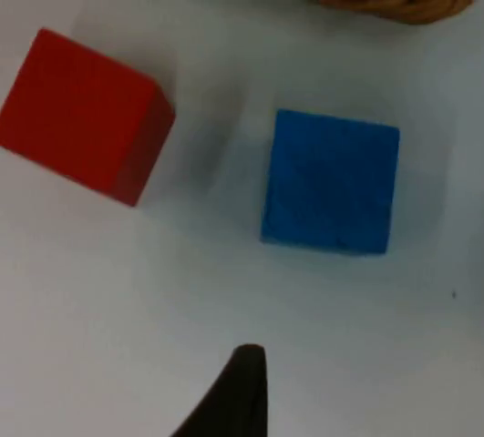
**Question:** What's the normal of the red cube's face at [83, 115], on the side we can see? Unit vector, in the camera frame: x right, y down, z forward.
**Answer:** x=-0.02, y=-0.11, z=-0.99

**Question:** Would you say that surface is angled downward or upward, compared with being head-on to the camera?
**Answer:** up

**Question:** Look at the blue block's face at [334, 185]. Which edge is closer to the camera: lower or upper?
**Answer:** lower

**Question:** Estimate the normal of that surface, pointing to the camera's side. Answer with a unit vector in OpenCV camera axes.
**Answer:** x=-0.03, y=-0.13, z=-0.99

